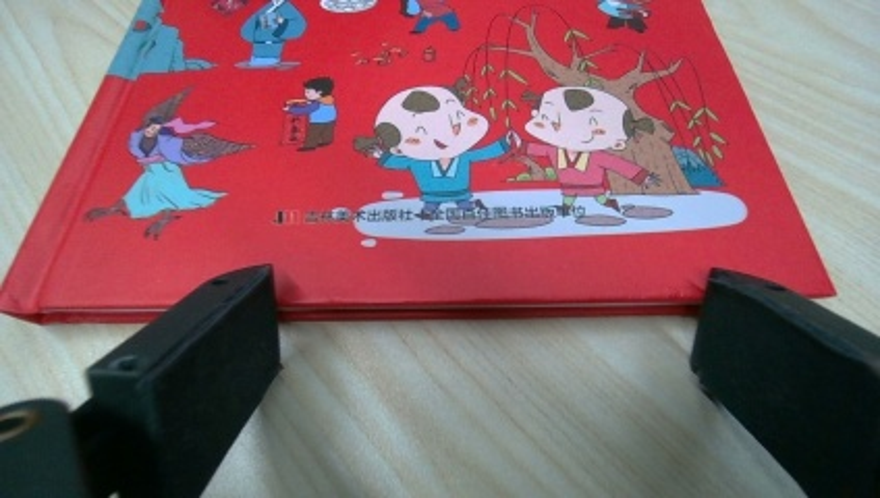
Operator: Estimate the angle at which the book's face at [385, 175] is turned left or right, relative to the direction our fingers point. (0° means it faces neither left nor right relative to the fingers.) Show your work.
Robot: Normal (right, down, forward): (-0.03, -0.45, -0.89)
Fingers: (-0.01, -0.31, 0.95)
Result: left by 3°
